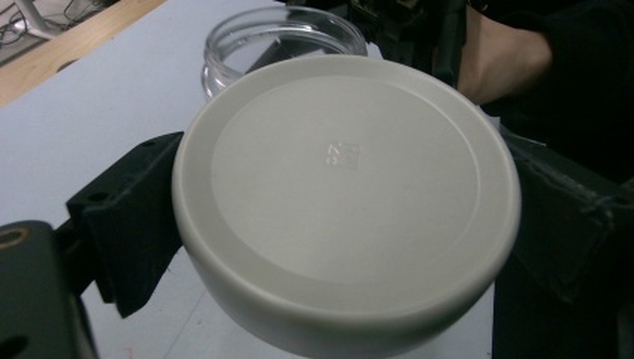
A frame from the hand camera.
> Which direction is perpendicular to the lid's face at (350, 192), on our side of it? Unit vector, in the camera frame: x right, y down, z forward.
[0.01, -0.54, -0.84]
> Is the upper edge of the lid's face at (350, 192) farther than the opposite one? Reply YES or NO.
YES
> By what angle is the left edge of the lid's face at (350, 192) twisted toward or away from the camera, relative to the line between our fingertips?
1 degree toward
